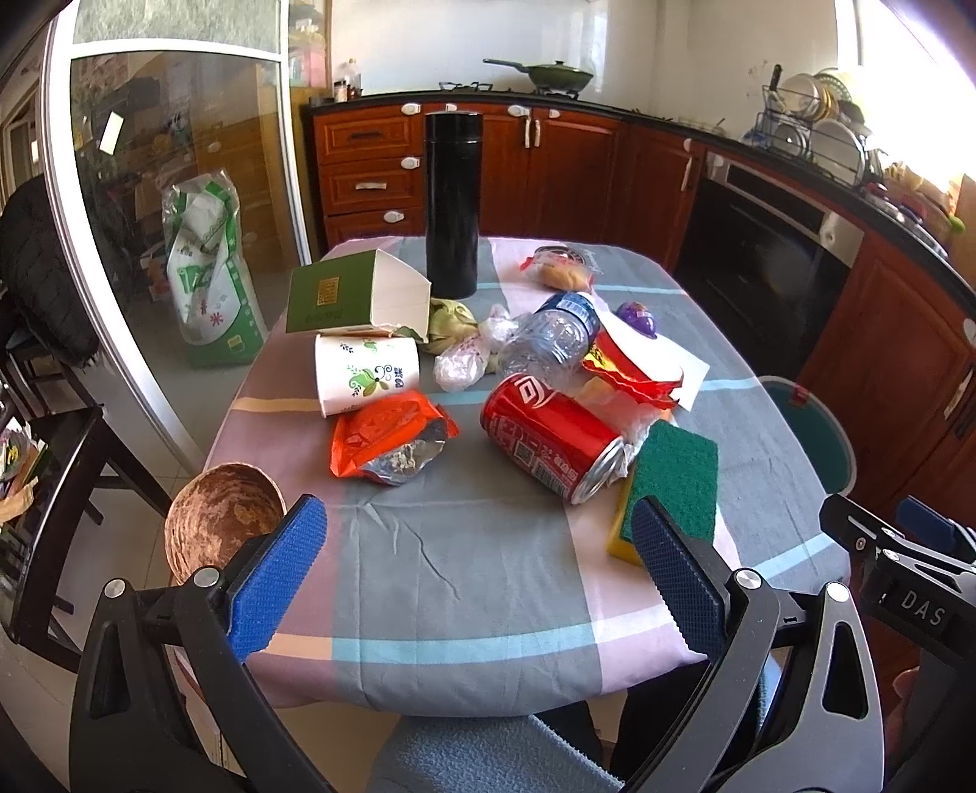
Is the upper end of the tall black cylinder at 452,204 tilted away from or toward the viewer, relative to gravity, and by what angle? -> away from the viewer by 1 degree
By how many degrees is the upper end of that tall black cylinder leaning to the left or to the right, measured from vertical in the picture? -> 0 degrees
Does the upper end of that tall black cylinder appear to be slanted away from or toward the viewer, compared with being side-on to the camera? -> toward the viewer
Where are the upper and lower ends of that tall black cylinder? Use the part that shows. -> 453,111 and 453,299
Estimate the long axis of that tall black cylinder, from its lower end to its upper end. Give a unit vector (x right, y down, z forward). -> x=0.05, y=-0.72, z=-0.70
